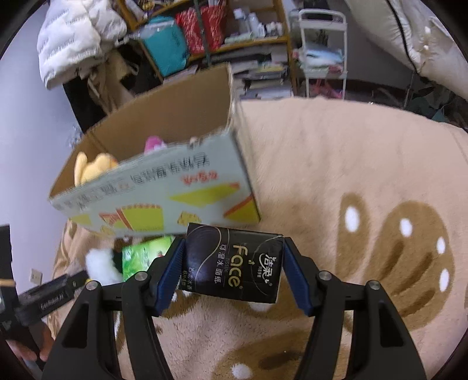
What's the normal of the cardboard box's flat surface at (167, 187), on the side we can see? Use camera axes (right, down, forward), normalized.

[0.06, 0.82, -0.57]

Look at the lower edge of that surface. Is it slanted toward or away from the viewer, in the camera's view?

Away

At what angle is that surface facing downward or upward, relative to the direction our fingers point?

Down by 41°

